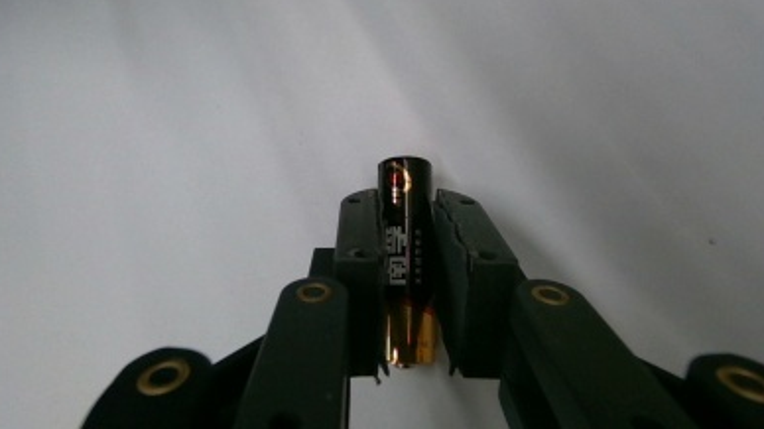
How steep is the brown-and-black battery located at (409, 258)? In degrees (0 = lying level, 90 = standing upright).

7°

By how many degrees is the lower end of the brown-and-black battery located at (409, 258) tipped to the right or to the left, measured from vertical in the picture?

right by 2°

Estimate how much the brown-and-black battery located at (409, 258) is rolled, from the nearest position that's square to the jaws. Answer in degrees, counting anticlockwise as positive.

2

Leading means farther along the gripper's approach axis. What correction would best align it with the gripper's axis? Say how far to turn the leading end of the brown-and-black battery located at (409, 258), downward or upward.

turn it down by 61°

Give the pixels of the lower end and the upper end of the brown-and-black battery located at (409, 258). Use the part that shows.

(413, 367) and (405, 157)

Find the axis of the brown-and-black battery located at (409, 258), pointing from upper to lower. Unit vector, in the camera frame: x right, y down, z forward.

(0.03, 0.99, -0.15)

